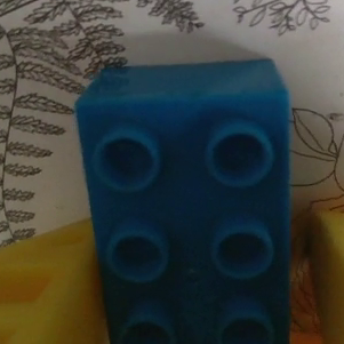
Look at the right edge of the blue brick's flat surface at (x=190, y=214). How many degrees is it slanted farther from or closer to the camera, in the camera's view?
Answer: 2 deg closer to the camera
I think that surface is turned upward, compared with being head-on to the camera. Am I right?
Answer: Nope
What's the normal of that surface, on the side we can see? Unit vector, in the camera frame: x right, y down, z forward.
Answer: (-0.07, 0.49, -0.87)
